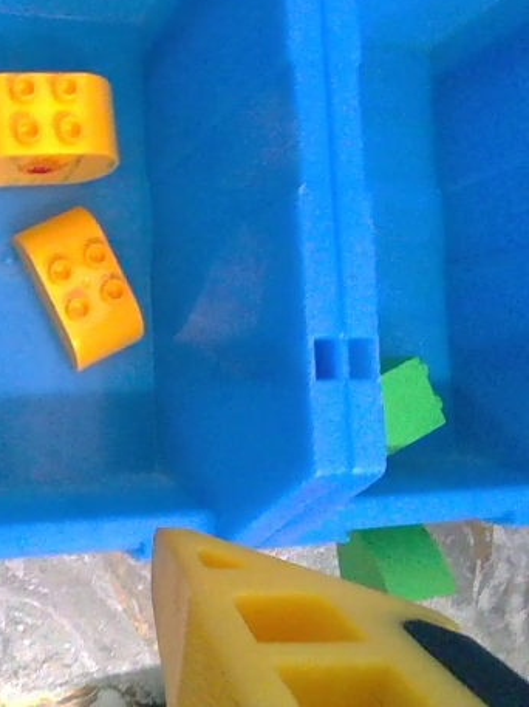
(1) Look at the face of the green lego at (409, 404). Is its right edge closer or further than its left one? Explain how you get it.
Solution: Normal (right, down, forward): (0.52, -0.04, -0.85)
Result: Further
